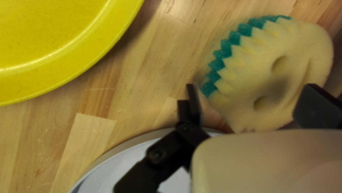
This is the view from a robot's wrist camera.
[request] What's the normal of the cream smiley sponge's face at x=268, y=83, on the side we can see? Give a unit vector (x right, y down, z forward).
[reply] (0.26, 0.45, -0.85)
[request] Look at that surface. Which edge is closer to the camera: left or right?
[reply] left
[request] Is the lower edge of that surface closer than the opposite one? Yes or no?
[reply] no
